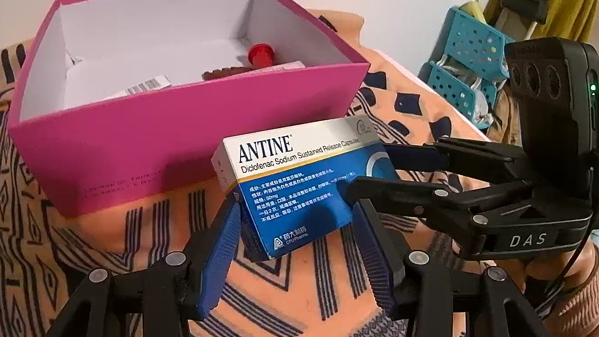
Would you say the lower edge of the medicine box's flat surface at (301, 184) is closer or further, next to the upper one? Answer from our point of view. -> Closer.
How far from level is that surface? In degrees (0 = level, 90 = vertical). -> 21°.
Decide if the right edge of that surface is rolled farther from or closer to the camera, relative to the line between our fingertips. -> Farther.
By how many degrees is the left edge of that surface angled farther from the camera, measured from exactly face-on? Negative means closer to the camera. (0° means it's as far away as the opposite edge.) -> -28
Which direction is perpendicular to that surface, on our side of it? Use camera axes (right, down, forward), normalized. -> [0.45, -0.34, -0.83]
